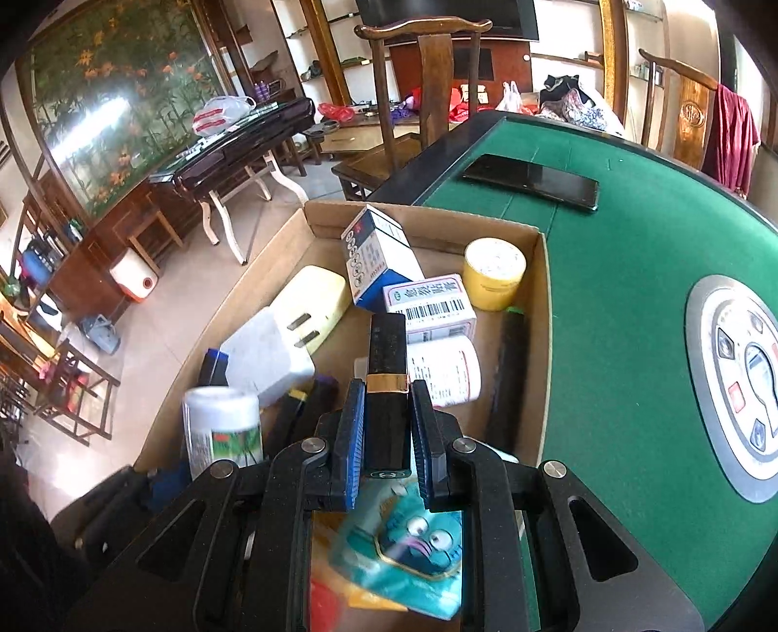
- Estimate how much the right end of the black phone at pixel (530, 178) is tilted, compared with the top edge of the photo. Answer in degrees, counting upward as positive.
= -14
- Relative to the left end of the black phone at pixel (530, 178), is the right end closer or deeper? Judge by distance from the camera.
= closer
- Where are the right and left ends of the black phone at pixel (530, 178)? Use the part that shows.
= (598, 198) and (460, 163)
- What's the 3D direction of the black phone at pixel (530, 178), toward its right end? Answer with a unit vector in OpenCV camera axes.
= x=0.79, y=0.37, z=-0.50
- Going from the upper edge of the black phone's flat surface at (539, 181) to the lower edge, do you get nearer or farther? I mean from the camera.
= nearer
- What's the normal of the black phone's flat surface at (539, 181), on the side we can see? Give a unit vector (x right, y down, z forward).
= x=-0.22, y=-0.58, z=-0.78
